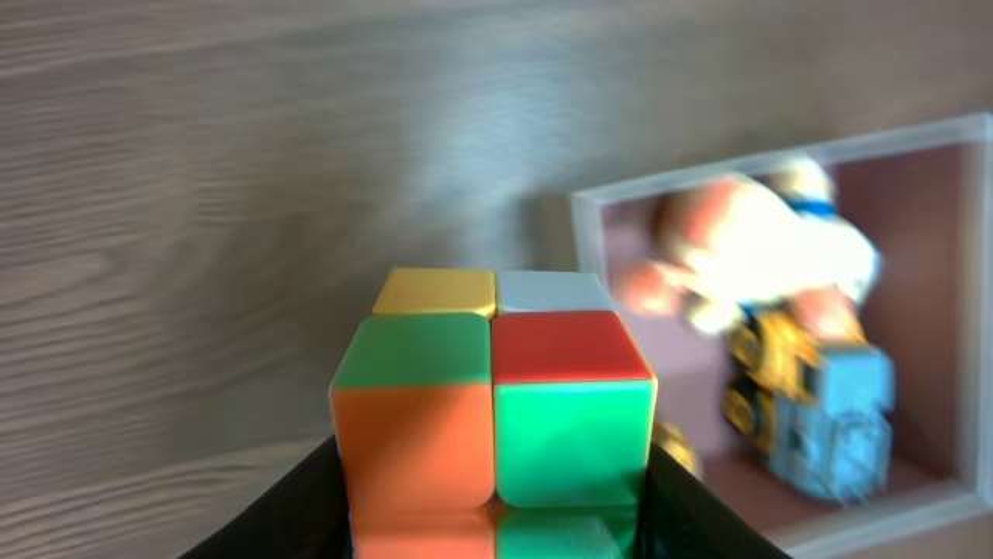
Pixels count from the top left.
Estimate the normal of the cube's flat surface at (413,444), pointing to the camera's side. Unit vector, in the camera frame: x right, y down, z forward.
x=0.02, y=0.34, z=-0.94
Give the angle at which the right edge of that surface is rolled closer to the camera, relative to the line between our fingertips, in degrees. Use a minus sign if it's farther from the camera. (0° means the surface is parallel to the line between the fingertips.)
-2
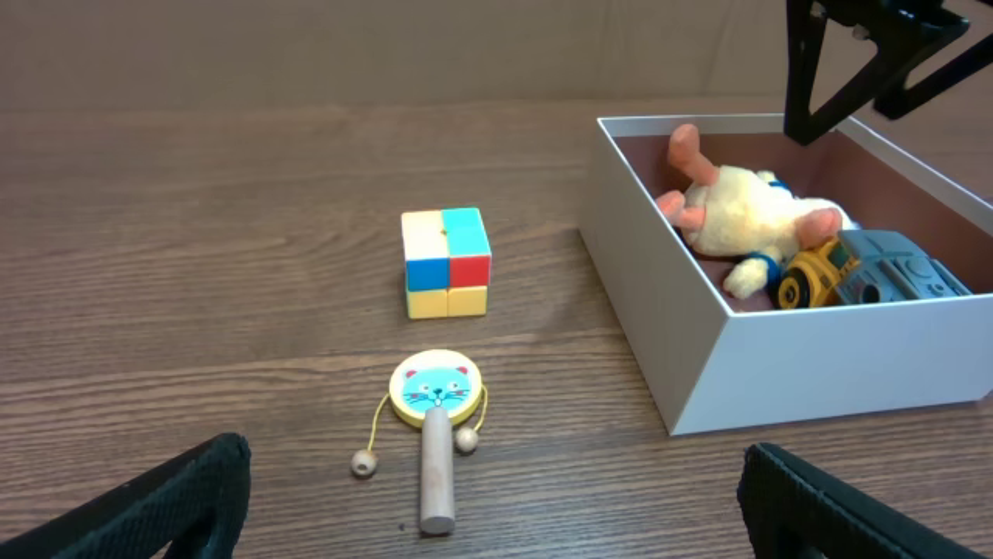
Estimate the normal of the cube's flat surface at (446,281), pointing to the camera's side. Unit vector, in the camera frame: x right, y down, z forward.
x=0.15, y=0.67, z=-0.73
